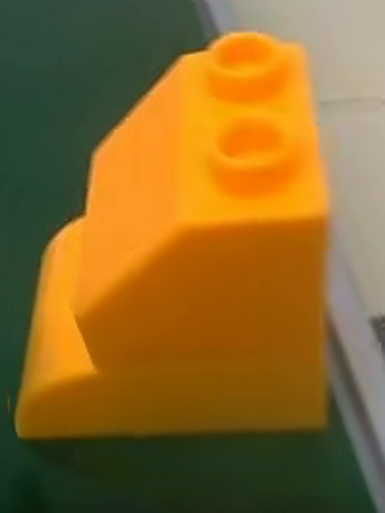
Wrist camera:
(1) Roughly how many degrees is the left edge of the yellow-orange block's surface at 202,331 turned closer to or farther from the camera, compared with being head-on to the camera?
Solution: closer to the camera by 4°
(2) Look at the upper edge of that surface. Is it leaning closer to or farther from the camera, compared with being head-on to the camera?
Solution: closer to the camera
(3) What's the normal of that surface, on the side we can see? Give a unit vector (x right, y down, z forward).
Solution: x=0.03, y=0.79, z=-0.61
